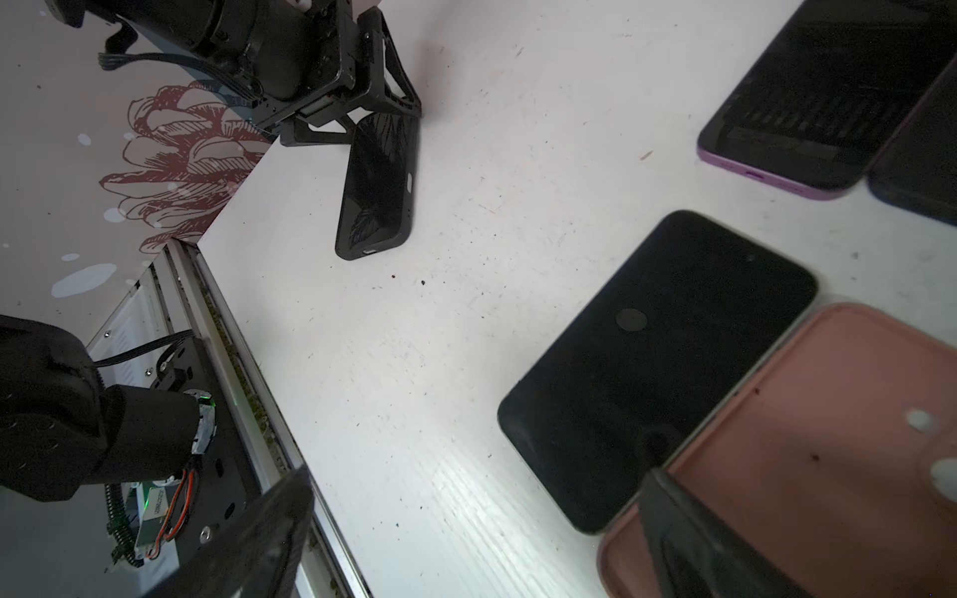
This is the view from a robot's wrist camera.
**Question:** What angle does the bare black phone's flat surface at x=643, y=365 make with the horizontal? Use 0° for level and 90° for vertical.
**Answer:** 1 deg

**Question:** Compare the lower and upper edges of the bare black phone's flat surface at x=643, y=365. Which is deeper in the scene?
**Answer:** the upper edge

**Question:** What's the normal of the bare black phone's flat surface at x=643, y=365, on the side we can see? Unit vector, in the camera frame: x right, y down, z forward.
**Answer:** x=-0.42, y=-0.34, z=-0.84

